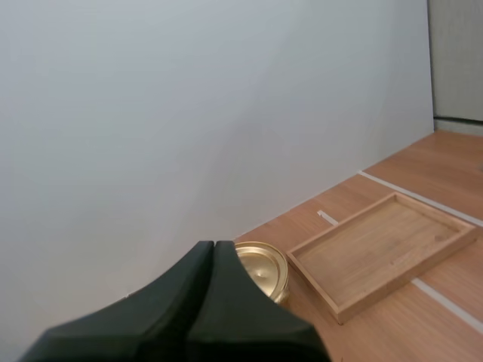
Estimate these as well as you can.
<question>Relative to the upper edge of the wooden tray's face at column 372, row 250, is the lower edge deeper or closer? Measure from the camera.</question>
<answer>Closer</answer>
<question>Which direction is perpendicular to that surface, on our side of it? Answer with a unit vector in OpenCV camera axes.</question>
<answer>[-0.33, -0.84, -0.43]</answer>
